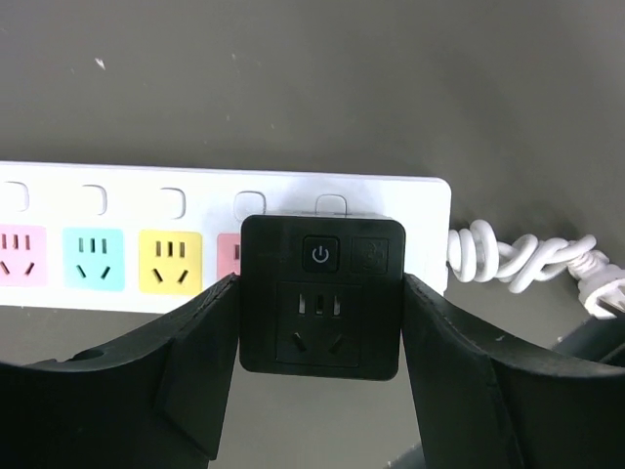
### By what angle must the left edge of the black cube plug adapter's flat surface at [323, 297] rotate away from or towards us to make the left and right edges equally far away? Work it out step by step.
Normal (right, down, forward): x=-0.05, y=0.06, z=-1.00
Result: Turn it 1 degree towards us.

